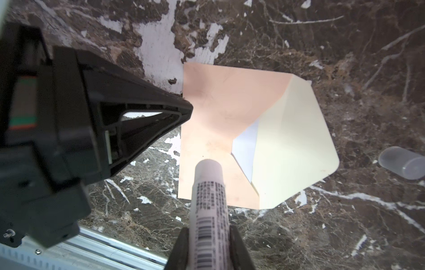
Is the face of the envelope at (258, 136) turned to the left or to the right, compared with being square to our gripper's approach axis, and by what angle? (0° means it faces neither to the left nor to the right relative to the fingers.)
4° left.
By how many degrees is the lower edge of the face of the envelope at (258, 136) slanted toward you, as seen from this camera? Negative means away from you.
-19
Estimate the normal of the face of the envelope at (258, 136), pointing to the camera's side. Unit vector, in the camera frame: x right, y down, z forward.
x=-0.03, y=0.31, z=-0.95
